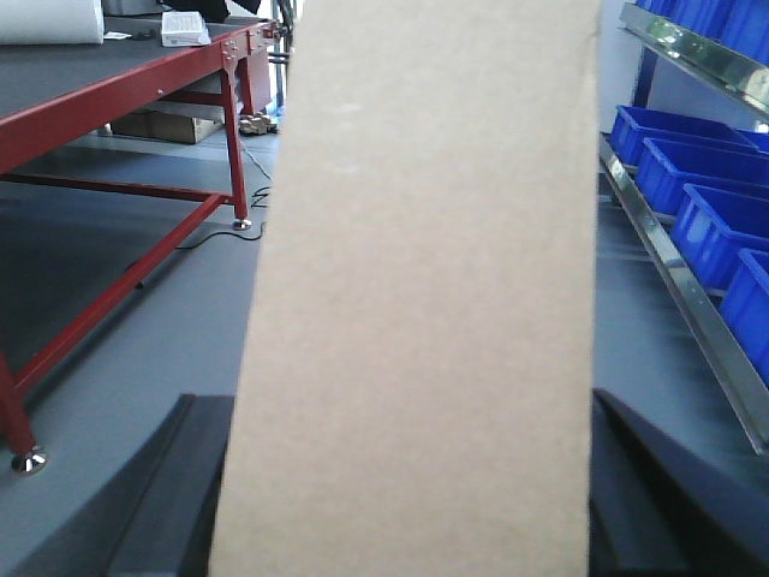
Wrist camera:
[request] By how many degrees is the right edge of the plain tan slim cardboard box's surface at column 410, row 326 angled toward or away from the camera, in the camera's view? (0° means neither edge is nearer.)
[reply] 0 degrees
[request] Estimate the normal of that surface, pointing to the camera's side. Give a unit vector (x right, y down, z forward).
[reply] x=-0.04, y=-0.14, z=-0.99
